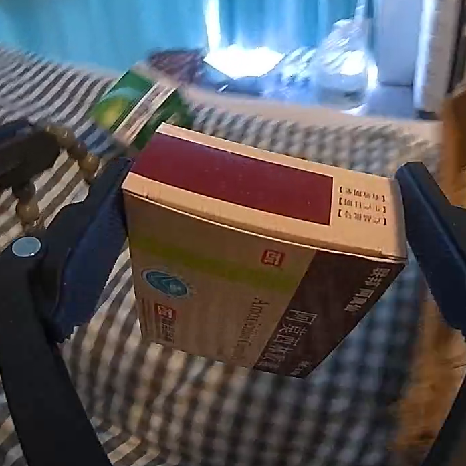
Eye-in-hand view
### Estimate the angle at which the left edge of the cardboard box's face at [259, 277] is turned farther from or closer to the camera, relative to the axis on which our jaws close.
Farther by 8°.

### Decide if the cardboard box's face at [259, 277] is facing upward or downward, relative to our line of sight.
Down.

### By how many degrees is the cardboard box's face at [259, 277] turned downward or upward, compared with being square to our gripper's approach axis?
Down by 11°.

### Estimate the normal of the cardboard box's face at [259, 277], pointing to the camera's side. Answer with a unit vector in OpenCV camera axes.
[-0.20, 0.76, -0.61]

